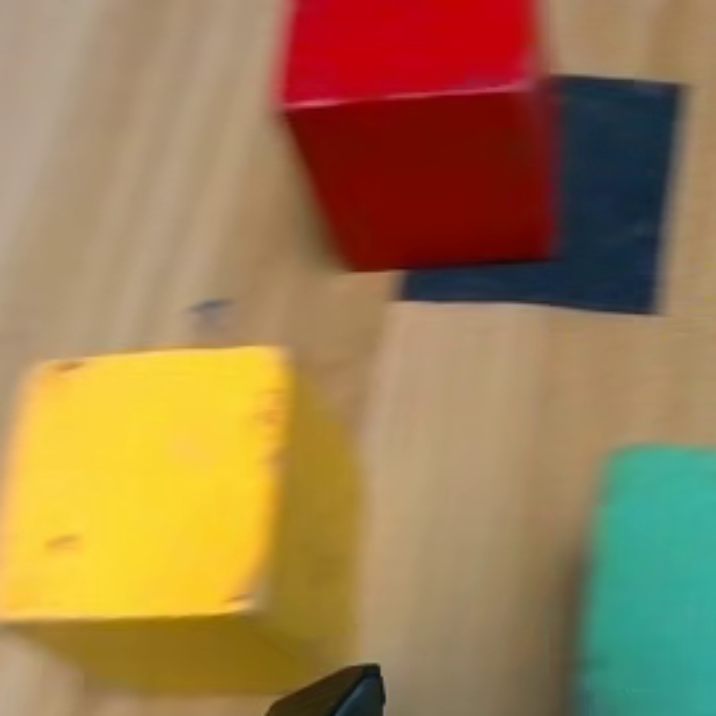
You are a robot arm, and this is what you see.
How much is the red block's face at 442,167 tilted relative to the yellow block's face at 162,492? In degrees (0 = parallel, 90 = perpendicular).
88°
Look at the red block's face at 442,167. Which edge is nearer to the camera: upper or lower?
the upper edge
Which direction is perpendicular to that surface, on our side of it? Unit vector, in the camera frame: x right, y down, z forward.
[-0.07, 0.83, -0.55]
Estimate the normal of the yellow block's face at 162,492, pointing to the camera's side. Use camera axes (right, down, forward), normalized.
[-0.23, -0.53, -0.82]
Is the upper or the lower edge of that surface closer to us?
the lower edge
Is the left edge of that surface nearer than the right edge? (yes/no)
no
